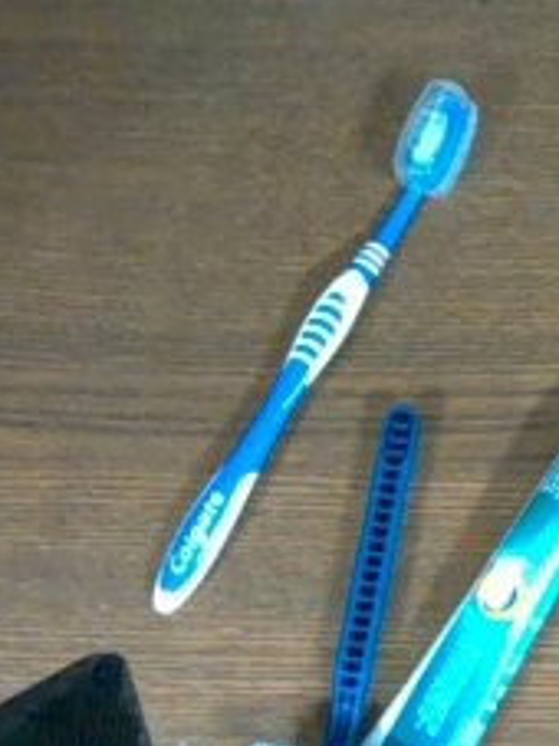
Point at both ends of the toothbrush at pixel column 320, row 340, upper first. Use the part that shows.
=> column 472, row 94 and column 156, row 609
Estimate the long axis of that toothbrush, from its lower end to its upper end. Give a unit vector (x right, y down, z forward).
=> x=0.50, y=-0.86, z=0.07
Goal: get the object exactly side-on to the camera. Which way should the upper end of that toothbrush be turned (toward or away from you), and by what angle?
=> Turn it toward me by 7°
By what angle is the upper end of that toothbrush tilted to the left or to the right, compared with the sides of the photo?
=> Right by 32°
